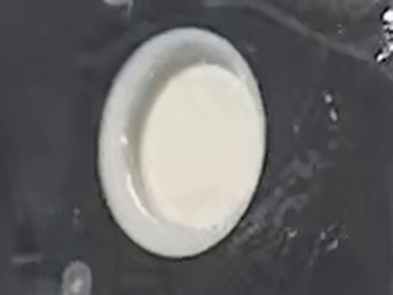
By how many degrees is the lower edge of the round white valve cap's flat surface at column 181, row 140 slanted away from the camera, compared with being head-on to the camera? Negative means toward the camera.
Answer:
8
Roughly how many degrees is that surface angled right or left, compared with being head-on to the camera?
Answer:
Right by 41°.
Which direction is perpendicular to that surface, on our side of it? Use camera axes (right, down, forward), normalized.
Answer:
(0.67, 0.11, -0.74)
